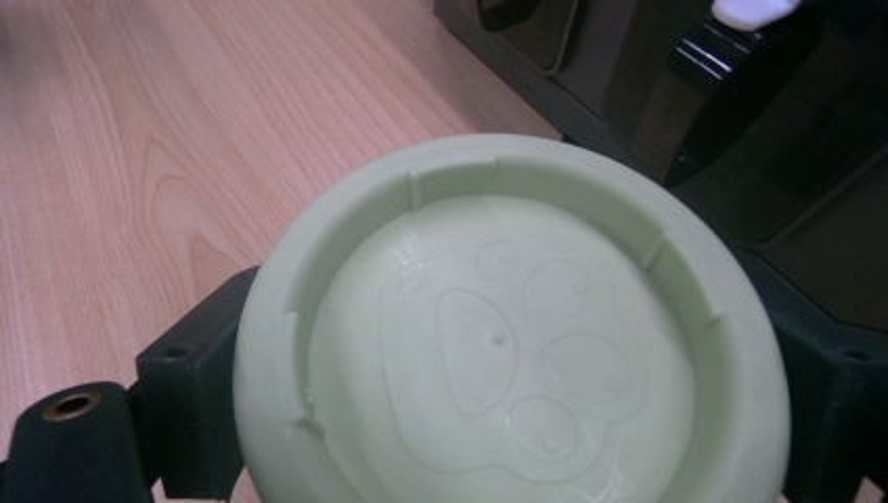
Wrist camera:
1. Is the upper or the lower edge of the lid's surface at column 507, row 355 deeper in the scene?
Upper
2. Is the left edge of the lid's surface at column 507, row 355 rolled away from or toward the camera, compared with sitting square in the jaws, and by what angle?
Toward by 1°
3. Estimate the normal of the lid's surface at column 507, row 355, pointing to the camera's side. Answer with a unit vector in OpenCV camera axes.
(0.02, -0.47, -0.88)
